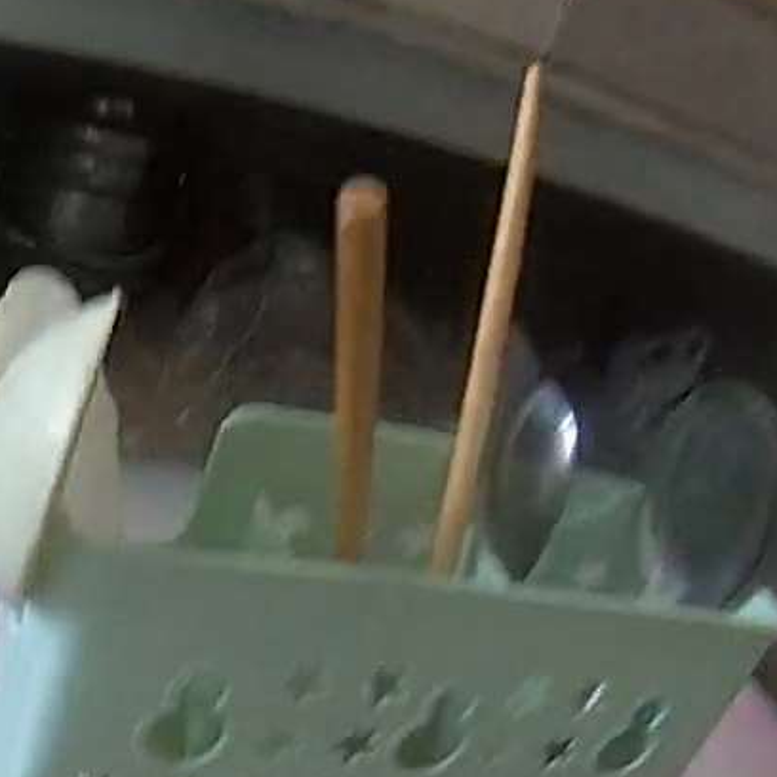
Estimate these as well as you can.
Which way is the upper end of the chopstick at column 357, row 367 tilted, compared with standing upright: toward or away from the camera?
toward
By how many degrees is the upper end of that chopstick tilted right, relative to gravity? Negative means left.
-14
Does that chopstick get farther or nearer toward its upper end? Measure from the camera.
nearer
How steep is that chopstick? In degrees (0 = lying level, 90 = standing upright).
57°
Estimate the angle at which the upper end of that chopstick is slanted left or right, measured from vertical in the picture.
2° right
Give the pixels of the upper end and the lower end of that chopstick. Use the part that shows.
column 362, row 176 and column 348, row 559
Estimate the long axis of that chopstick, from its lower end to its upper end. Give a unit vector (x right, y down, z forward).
(0.05, -0.64, -0.77)
